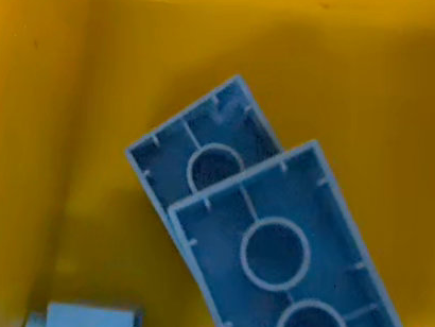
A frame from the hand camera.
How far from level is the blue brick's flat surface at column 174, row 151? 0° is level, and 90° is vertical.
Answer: 3 degrees.
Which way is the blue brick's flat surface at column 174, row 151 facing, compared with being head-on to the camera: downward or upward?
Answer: Up.
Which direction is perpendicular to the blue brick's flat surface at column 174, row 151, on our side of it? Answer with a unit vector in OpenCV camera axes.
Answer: (0.01, -0.14, -0.99)
